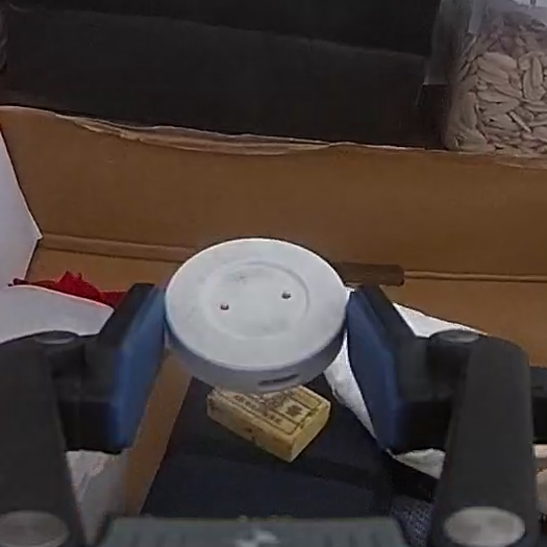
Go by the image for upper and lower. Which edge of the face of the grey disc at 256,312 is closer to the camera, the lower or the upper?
lower
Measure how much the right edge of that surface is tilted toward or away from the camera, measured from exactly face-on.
0°
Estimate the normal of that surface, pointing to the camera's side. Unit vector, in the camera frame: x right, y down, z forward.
x=0.02, y=-0.59, z=-0.81
